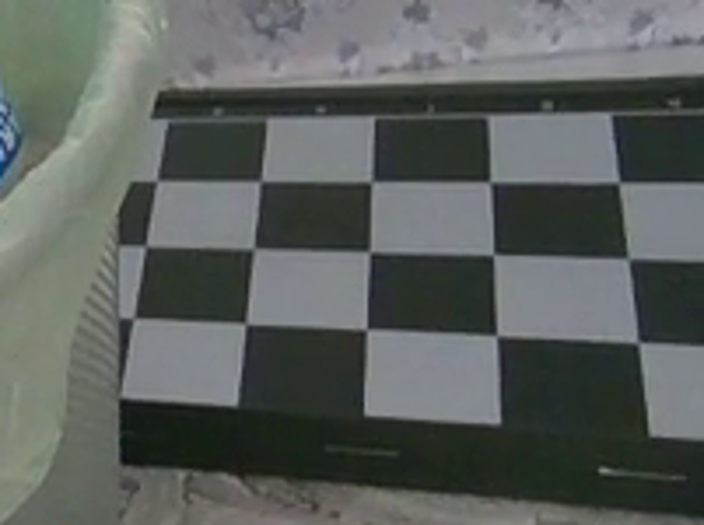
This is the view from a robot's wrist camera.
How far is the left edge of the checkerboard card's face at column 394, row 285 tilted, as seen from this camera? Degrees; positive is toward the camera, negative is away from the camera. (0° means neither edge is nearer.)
5
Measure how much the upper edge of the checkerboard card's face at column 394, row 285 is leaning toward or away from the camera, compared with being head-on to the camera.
44 degrees away from the camera
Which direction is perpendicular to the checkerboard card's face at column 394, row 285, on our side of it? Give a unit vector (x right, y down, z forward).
[0.04, -0.70, -0.71]
